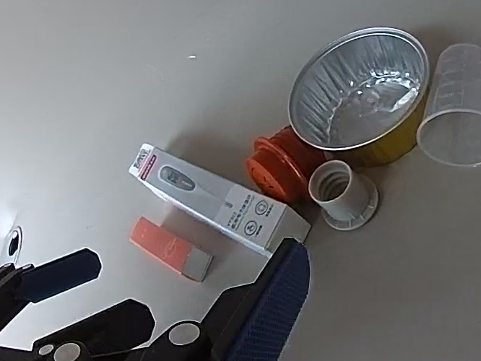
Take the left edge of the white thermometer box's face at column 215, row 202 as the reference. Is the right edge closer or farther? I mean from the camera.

closer

